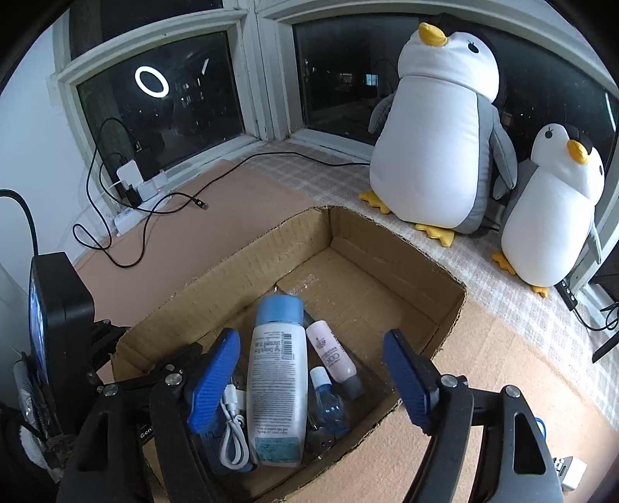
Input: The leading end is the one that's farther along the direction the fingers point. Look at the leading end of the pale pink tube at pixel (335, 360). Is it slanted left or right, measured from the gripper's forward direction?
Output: left
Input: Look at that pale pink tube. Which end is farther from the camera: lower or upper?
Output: the upper end
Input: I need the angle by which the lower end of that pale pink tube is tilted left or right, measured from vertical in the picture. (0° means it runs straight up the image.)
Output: 34° right
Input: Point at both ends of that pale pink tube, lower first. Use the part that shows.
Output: (360, 395) and (312, 323)
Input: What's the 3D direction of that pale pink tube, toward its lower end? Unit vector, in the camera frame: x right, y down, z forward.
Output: (0.50, 0.64, -0.59)
